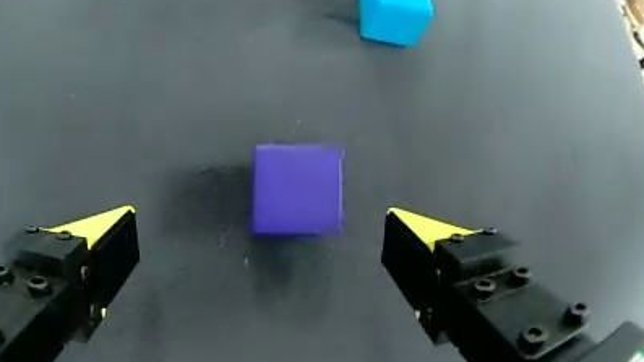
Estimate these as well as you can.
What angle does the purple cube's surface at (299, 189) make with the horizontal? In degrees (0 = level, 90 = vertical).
1°
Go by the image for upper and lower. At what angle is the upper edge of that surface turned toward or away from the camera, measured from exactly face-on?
Away by 7°
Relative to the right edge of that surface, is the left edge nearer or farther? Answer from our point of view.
Nearer
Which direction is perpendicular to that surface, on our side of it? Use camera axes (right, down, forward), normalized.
x=0.22, y=-0.14, z=-0.96
